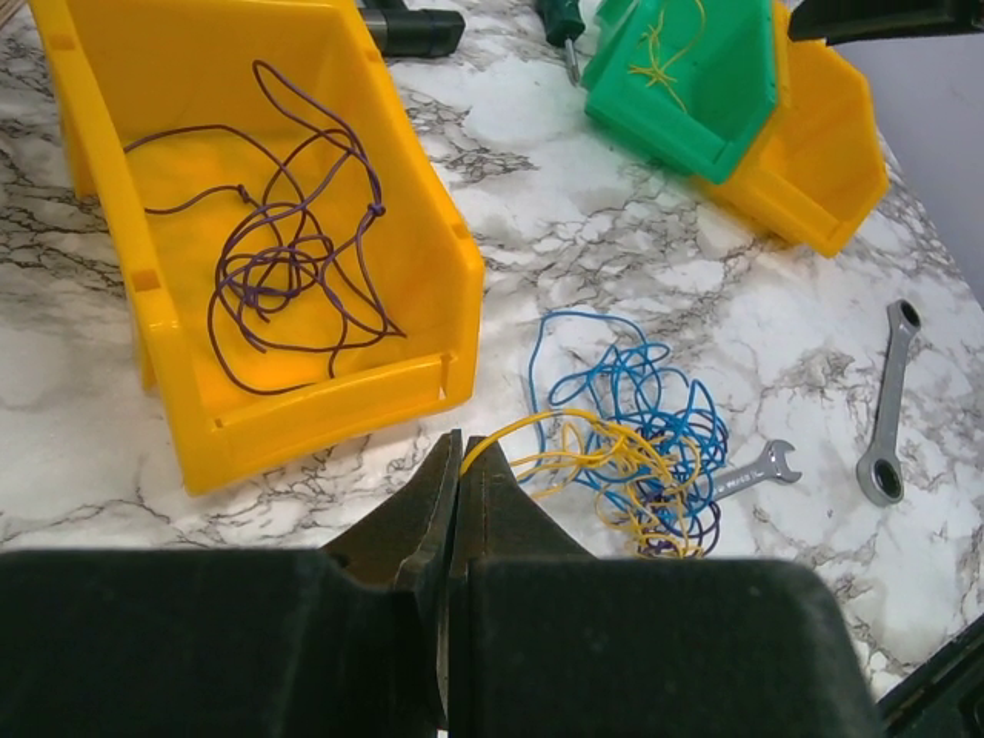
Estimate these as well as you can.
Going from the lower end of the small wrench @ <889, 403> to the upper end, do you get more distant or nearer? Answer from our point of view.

more distant

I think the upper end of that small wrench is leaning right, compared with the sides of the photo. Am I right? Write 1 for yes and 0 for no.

1

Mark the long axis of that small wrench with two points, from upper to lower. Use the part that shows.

<906, 300> and <872, 503>

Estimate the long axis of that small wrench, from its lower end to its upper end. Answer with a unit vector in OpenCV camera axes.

(0.51, -0.61, 0.60)

